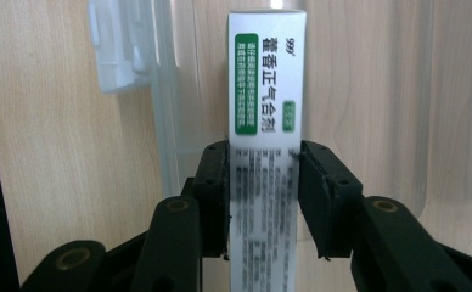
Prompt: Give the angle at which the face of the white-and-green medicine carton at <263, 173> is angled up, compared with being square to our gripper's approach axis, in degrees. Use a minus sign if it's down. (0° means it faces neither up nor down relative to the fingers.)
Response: 3

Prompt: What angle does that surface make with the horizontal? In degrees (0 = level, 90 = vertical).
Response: 9°

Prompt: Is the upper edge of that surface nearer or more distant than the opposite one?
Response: Nearer

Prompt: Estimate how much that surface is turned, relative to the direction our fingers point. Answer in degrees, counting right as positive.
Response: -2

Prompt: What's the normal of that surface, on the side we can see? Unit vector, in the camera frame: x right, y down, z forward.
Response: x=-0.04, y=0.26, z=-0.96

